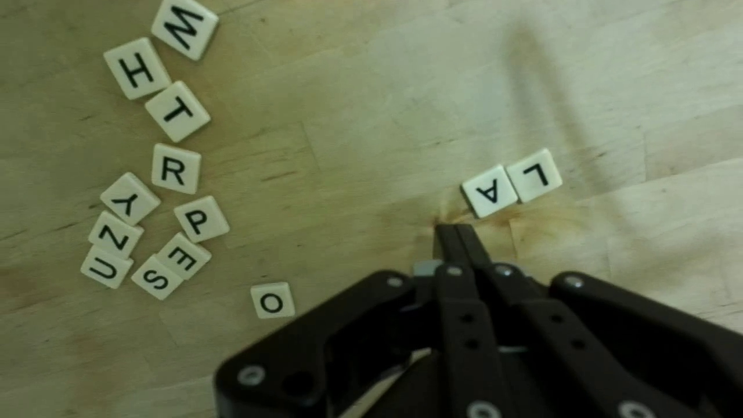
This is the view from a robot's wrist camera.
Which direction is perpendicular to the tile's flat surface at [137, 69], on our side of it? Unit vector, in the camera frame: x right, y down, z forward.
[0.00, 0.42, -0.91]
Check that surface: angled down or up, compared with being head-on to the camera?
down
